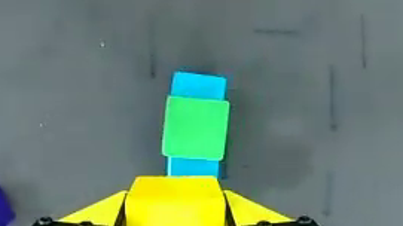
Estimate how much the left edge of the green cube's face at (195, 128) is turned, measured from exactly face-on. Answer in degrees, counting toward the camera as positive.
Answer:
4
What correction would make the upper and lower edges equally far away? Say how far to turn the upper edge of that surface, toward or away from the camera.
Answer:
Turn it away from the camera by 8 degrees
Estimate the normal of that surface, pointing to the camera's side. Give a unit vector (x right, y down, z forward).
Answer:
[0.09, 0.10, -0.99]
